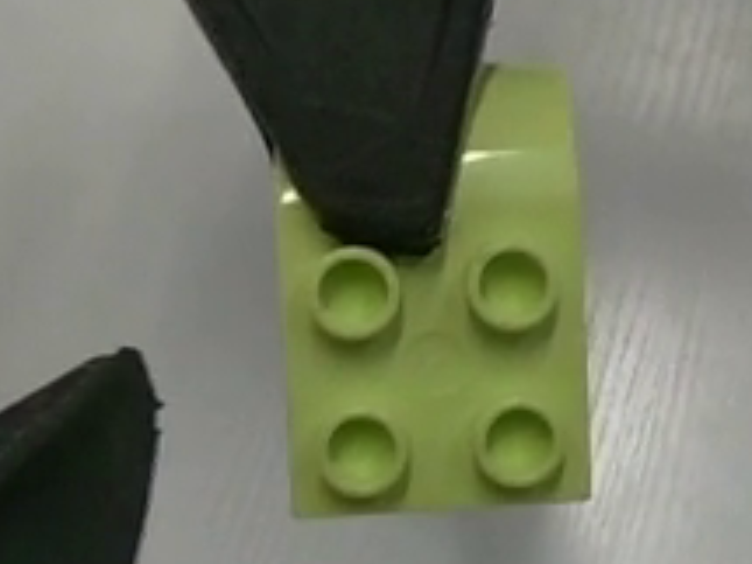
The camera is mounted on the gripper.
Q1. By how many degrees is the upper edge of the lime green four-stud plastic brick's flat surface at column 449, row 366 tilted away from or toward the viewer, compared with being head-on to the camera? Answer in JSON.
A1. {"direction": "toward", "degrees": 5}

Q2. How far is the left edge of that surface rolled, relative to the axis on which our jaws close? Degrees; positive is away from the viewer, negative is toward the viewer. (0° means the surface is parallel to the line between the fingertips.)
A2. -1

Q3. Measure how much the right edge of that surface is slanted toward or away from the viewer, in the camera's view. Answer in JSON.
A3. {"direction": "toward", "degrees": 2}

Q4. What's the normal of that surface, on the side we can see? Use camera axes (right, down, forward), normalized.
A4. [-0.09, 0.02, -1.00]

